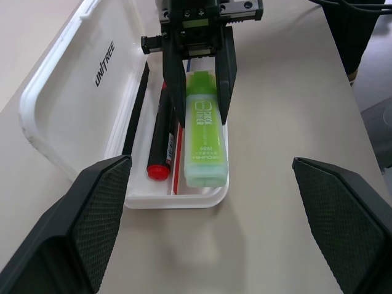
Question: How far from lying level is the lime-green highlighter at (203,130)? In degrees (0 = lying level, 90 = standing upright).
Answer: 0°.

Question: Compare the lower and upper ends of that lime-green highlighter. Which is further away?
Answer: Upper.

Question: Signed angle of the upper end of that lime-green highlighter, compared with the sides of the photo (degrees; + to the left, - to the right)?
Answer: 4

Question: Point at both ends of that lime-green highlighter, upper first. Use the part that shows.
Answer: (199,71) and (207,187)

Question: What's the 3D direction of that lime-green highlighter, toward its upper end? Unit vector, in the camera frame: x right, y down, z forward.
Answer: [-0.04, -0.82, 0.58]

